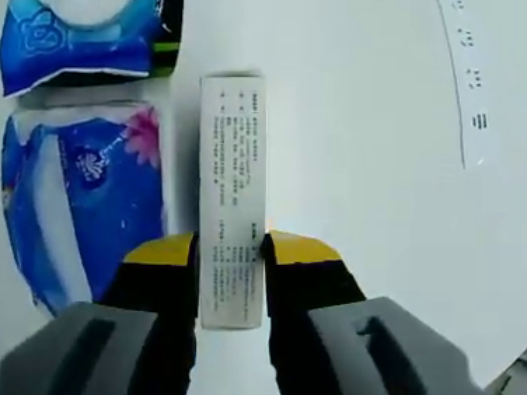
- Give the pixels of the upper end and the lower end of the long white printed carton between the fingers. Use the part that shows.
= <234, 73> and <229, 330>
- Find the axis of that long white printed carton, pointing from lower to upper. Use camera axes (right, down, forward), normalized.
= x=0.00, y=-1.00, z=0.05
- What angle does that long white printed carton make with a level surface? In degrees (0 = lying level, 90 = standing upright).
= 11 degrees
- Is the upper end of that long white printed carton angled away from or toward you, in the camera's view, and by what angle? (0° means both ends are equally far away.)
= Away from me by 2 degrees
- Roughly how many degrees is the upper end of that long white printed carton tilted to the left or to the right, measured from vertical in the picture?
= To the right by 1 degree
